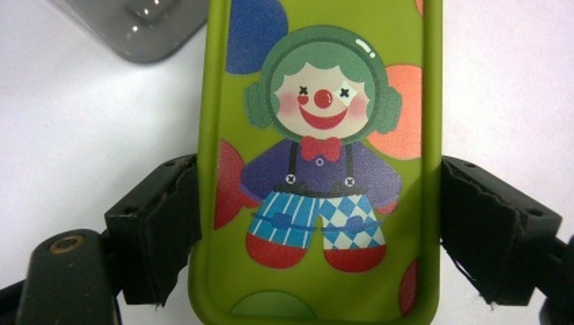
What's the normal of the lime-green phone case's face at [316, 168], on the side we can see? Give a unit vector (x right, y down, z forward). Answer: [-0.03, -0.06, -1.00]
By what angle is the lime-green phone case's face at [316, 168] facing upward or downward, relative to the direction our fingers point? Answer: 21° up.
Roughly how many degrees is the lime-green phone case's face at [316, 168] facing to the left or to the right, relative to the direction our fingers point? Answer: 2° left.
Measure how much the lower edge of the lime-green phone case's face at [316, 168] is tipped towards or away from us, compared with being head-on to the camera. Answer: 2° towards.
